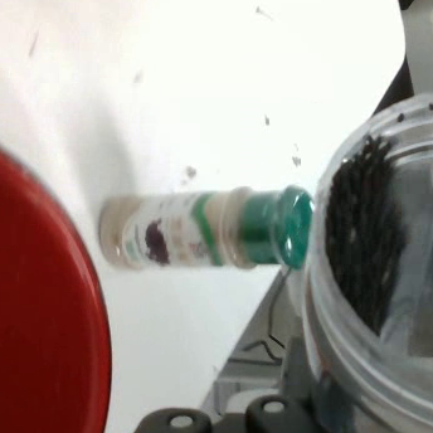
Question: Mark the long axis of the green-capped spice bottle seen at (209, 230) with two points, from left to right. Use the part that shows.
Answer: (100, 235) and (313, 224)

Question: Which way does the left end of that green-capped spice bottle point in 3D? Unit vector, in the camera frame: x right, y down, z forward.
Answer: x=-0.84, y=0.06, z=0.53

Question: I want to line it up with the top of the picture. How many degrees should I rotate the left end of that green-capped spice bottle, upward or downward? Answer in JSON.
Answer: {"turn": "up", "degrees": 3}

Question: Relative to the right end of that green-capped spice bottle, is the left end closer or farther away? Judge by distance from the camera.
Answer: farther away

